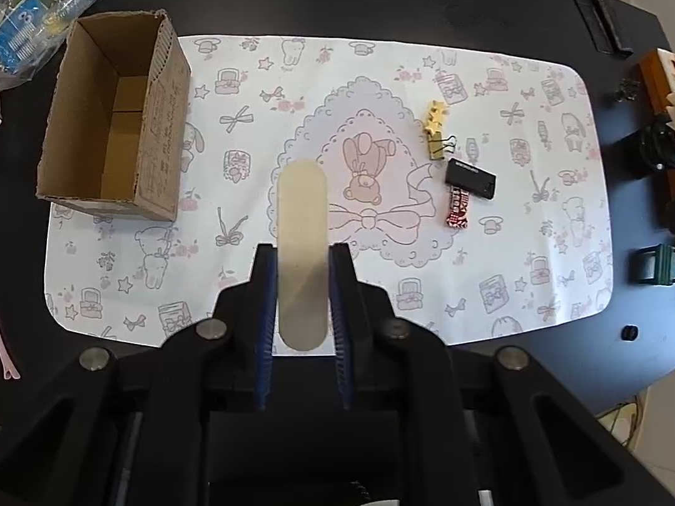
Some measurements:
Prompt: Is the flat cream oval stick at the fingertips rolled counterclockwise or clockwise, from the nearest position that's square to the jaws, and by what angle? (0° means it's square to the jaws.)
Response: counterclockwise by 1 deg

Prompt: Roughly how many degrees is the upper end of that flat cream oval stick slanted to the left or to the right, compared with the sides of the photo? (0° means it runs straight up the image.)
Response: 0 deg

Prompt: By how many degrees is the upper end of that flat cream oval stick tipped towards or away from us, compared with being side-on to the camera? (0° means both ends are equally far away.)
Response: towards us by 8 deg

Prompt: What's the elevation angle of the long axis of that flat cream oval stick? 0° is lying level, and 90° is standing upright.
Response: 9 deg

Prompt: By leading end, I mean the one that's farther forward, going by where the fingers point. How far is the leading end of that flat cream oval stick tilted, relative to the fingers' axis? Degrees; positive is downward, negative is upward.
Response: -67

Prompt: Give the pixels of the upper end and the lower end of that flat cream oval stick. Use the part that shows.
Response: (303, 159) and (303, 351)

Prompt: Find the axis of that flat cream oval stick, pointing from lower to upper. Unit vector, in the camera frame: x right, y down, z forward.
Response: x=0.00, y=-0.99, z=-0.12

